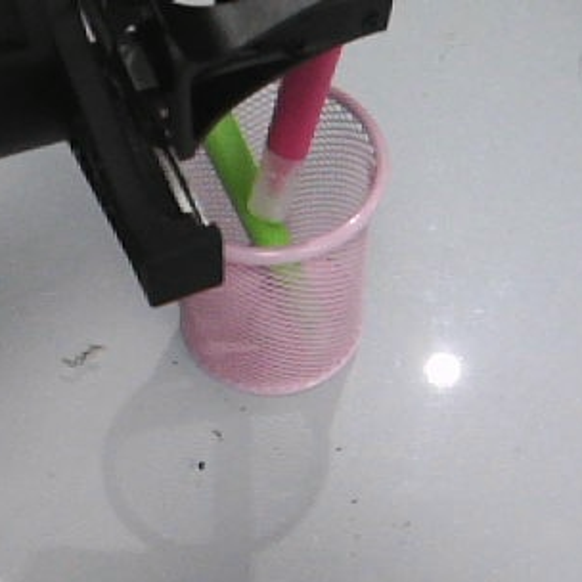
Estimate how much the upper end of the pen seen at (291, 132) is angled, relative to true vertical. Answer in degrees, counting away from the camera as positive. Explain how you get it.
Ends: upper (322, 41); lower (262, 218)
Axis, lower to upper (right, down, forward): x=0.21, y=-0.45, z=-0.87
Up: x=-0.01, y=-0.59, z=-0.80
Result: -9

